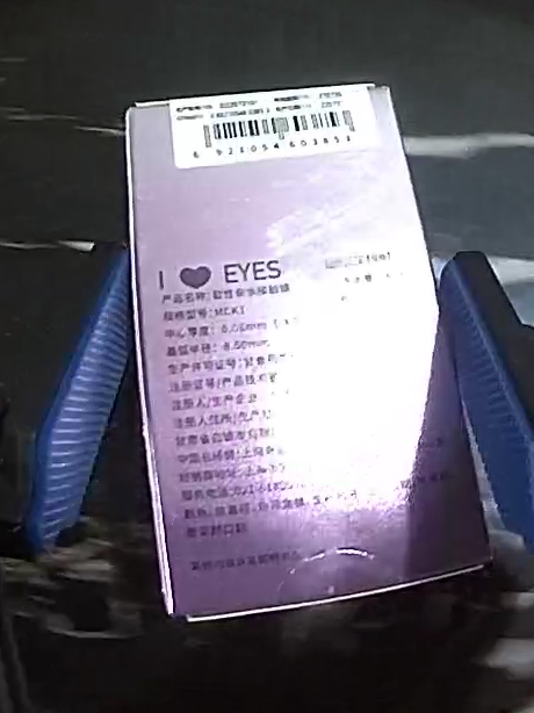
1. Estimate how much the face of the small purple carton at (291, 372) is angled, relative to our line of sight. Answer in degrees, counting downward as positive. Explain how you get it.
Normal (right, down, forward): (0.07, -0.19, -0.98)
Result: -10
